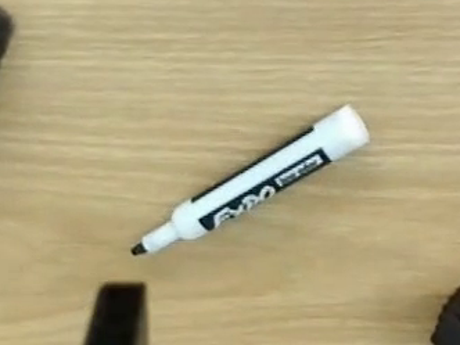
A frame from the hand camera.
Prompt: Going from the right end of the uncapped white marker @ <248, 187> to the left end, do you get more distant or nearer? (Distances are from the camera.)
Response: More distant

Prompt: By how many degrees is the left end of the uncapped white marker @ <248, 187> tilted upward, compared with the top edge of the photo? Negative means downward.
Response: -30

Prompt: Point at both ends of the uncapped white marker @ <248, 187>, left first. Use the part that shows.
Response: <134, 254> and <363, 120>

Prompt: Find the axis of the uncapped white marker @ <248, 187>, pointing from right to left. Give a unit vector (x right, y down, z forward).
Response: (-0.82, 0.49, 0.29)

